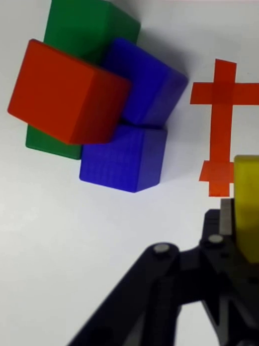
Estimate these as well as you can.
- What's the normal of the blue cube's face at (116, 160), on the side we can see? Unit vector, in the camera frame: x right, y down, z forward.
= x=-0.47, y=0.10, z=-0.88
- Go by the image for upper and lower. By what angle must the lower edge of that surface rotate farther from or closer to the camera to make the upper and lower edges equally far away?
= Turn it closer to the camera by 4 deg
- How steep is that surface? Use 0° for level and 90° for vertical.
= 1 deg
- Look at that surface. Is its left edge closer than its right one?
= Nope
